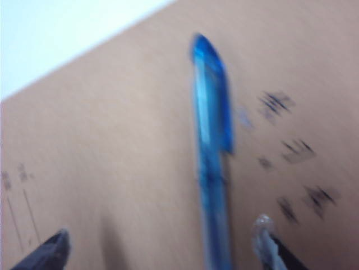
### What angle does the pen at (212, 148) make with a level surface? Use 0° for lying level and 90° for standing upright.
3°

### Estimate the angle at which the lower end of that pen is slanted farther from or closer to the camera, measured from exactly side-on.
0°

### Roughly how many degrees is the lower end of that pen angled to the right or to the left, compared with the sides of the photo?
right by 1°

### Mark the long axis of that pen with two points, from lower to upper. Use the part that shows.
(215, 269) and (210, 33)

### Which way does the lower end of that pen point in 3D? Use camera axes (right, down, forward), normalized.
x=0.02, y=1.00, z=-0.05

